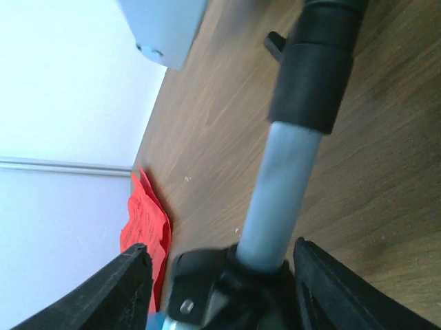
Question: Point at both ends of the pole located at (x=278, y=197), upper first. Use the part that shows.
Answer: (x=298, y=126) and (x=256, y=270)

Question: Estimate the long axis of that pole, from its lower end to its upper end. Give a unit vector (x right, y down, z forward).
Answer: [0.25, -0.96, -0.12]

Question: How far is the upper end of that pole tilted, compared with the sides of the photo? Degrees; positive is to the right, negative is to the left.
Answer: 16

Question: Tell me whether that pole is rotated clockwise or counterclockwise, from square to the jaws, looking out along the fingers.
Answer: Clockwise

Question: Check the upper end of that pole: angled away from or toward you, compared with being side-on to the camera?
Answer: Toward me

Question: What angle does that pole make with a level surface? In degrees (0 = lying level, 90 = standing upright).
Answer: 5 degrees

